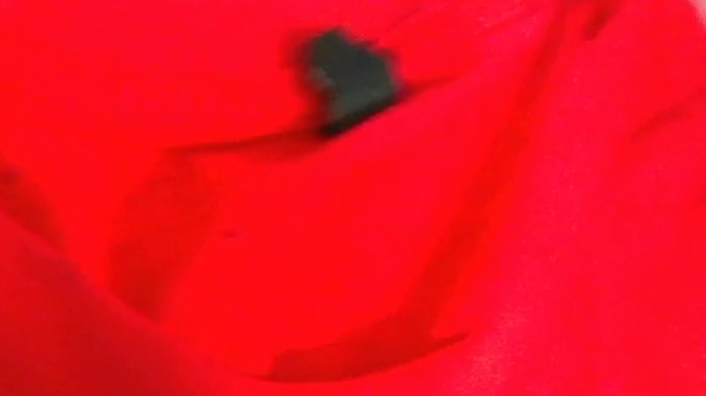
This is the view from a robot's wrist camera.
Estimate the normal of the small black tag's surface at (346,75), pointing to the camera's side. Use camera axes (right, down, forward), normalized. [0.57, -0.33, -0.76]
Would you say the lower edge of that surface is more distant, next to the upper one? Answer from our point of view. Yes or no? no
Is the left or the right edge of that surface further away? the right edge
